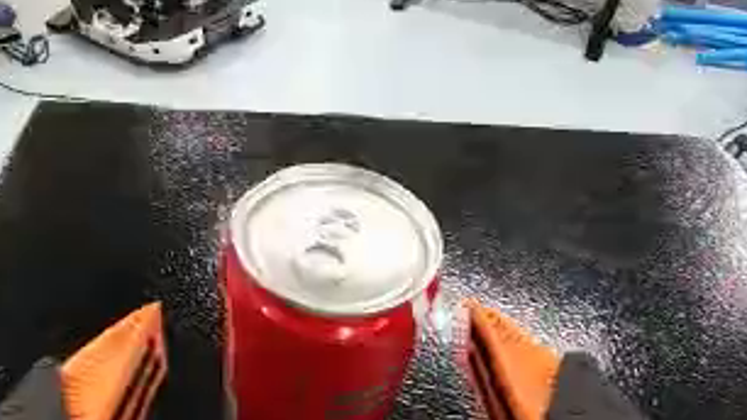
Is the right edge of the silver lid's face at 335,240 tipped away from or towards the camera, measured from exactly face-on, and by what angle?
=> 6 deg away
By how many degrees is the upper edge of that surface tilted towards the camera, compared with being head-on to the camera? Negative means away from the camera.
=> -44
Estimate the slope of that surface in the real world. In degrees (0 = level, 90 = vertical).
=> 3 deg
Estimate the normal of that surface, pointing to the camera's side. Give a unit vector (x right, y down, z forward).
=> x=0.12, y=-0.73, z=-0.67
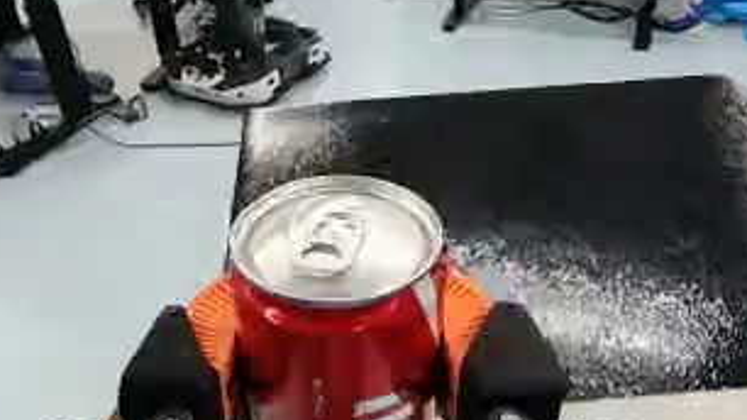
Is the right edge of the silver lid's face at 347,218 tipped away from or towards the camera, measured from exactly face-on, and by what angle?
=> 3 deg away
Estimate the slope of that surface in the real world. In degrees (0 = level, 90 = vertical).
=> 4 deg
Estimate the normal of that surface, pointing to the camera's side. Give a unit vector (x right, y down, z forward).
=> x=0.06, y=-0.77, z=-0.63
